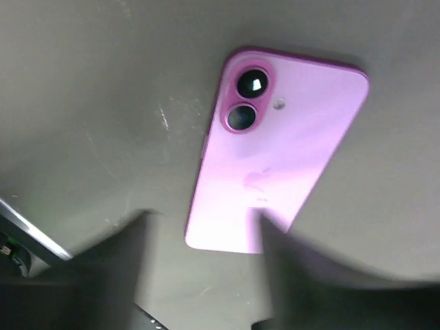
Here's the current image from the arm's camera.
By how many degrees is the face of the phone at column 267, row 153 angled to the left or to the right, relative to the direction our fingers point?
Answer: 2 deg to the right
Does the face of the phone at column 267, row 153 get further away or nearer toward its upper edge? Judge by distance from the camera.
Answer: nearer
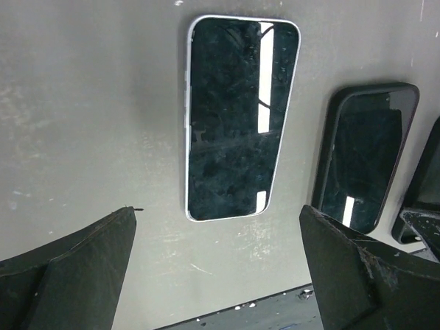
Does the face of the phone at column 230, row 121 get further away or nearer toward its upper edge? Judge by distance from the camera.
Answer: nearer
